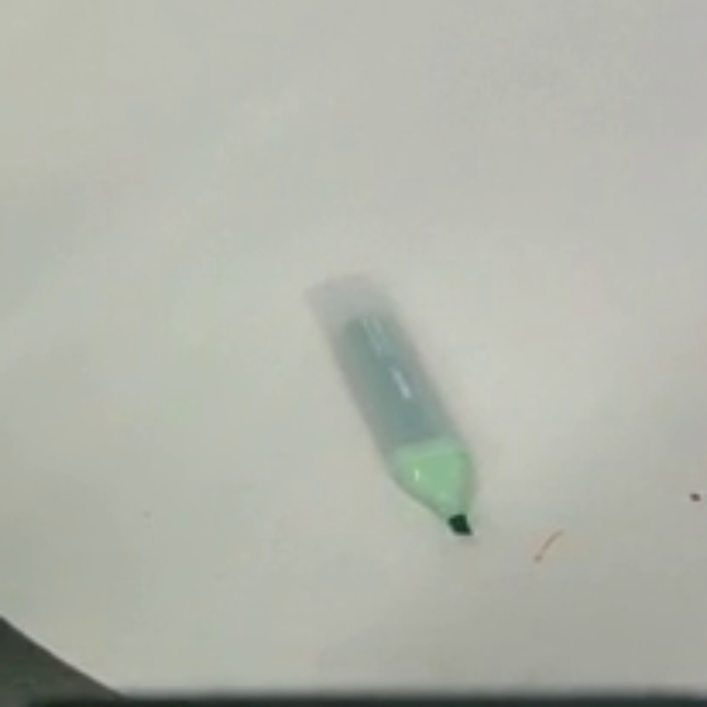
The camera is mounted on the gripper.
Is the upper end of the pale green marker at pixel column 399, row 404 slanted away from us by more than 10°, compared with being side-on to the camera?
Yes.

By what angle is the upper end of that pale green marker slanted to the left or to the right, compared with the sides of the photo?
27° left.

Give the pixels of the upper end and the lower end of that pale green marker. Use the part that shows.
column 336, row 279 and column 465, row 534

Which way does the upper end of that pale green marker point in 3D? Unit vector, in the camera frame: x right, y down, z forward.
x=-0.33, y=-0.74, z=0.59

